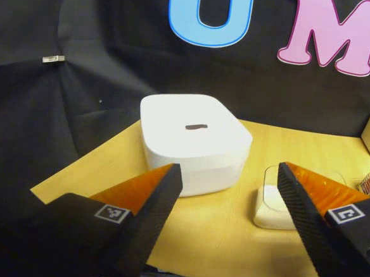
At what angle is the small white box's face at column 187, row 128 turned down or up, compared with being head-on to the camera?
58 degrees up
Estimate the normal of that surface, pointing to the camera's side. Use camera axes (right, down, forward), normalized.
[0.06, -0.82, -0.58]
